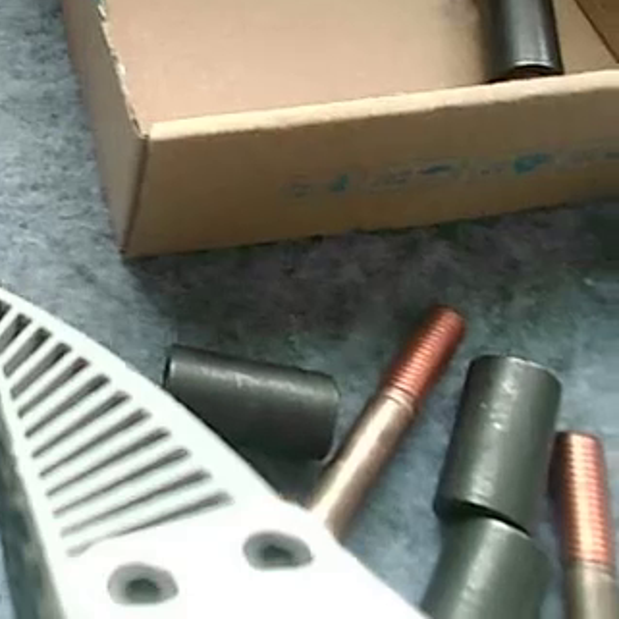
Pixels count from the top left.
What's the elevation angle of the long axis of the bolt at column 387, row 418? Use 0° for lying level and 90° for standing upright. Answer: 6 deg
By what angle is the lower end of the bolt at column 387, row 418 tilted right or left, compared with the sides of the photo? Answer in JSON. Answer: {"direction": "left", "degrees": 32}
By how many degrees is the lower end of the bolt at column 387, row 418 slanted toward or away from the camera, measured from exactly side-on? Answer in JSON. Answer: {"direction": "toward", "degrees": 32}
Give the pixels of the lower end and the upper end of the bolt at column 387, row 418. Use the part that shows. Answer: column 320, row 527 and column 455, row 310
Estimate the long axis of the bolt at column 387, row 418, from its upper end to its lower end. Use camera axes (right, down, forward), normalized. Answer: (-0.48, 0.67, -0.57)
